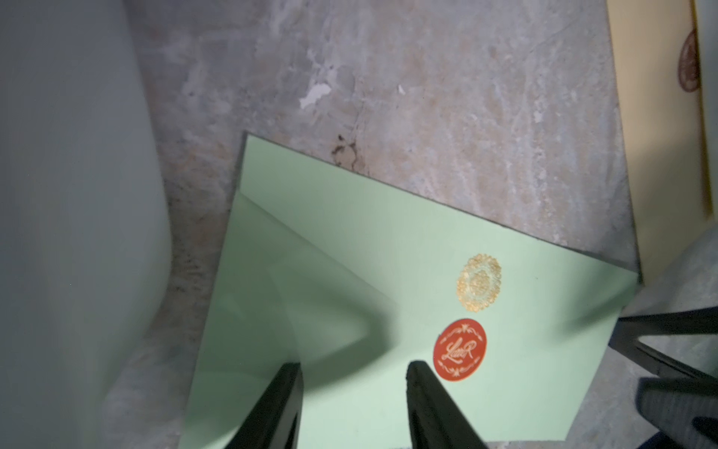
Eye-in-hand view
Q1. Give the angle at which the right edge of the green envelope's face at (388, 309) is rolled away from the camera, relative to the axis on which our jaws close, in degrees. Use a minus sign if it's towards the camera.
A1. 17

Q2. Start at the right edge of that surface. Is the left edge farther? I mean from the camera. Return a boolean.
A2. False

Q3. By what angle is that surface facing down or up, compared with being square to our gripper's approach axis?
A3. Up by 15°

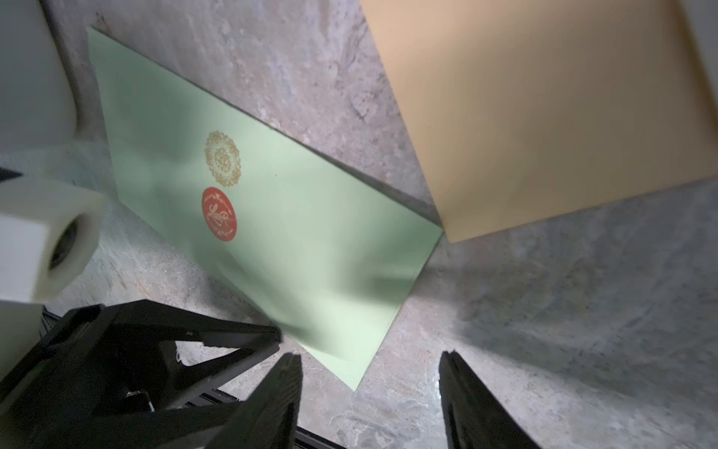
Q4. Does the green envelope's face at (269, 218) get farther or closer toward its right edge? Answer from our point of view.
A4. Closer

